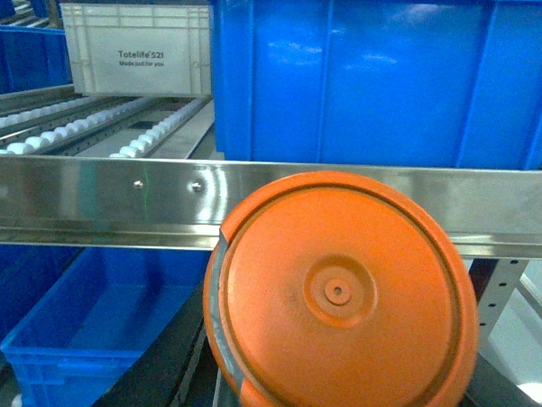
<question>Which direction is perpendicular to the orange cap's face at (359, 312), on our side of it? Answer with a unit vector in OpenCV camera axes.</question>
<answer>(-0.01, -0.11, -0.99)</answer>
